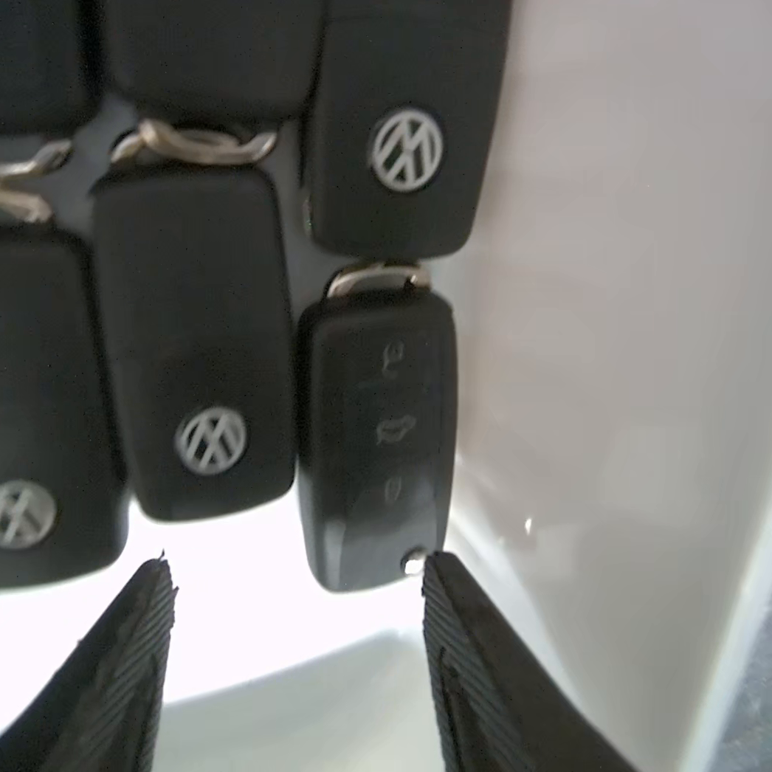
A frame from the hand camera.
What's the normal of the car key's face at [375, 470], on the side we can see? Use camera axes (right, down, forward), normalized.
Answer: (0.37, 0.43, -0.82)
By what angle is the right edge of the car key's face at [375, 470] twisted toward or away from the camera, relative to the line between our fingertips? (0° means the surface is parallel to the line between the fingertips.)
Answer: 12 deg away.
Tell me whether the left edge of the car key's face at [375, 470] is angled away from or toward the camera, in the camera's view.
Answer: Toward.
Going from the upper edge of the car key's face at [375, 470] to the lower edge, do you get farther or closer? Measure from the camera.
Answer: Farther.
